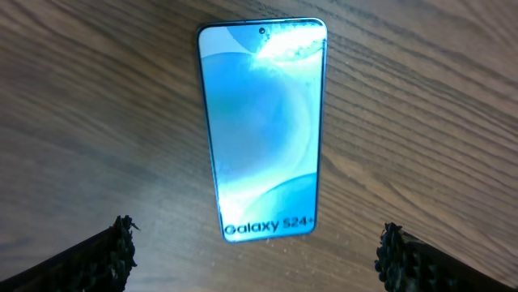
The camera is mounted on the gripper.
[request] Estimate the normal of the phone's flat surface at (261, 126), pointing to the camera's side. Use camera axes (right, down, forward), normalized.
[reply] x=0.10, y=0.39, z=-0.91
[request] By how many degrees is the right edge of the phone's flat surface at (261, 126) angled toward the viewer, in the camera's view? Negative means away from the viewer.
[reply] -7
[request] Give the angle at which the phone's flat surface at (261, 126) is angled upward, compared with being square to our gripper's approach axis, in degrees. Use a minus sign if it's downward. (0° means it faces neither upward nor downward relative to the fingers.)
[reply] 3
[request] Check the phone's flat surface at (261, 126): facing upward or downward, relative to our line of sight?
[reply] Down
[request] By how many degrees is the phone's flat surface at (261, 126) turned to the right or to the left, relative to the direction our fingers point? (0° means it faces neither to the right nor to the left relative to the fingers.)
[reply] 6 degrees right
